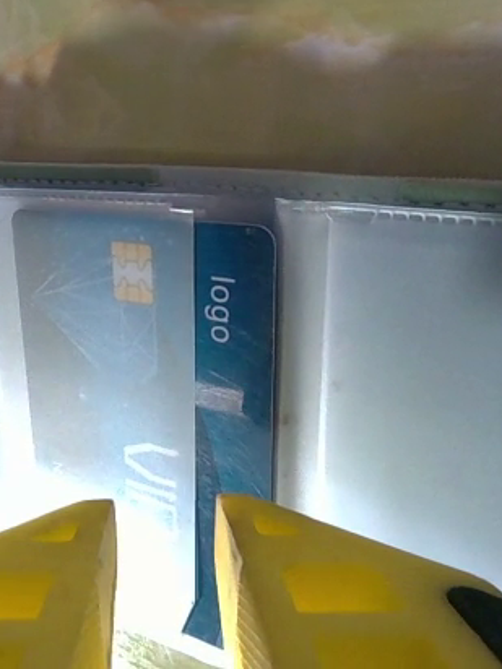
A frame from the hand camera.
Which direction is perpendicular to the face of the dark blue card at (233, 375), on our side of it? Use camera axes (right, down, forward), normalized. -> (-0.39, 0.29, -0.87)
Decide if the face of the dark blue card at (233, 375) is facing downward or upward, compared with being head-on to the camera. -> Down
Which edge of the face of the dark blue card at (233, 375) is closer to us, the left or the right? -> Right
